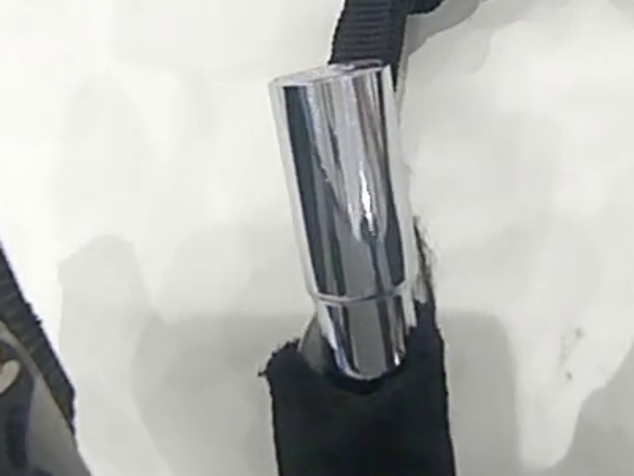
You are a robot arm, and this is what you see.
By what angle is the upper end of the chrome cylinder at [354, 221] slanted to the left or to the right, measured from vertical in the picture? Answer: 8 degrees left
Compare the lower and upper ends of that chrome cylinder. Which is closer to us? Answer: Upper
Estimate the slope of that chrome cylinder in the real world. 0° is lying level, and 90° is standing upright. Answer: 25 degrees
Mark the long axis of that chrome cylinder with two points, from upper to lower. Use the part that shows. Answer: [332, 65] and [376, 379]
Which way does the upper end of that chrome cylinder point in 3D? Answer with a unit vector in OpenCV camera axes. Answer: (-0.14, -0.97, -0.21)
